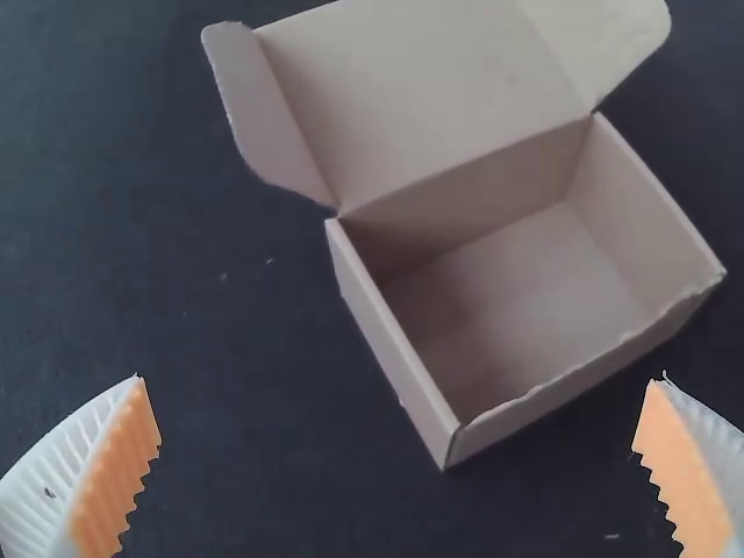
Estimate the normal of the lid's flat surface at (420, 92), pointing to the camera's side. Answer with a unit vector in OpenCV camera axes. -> [0.11, -0.18, -0.98]
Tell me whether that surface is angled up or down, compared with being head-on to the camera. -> up
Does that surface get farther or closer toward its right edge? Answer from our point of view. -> farther
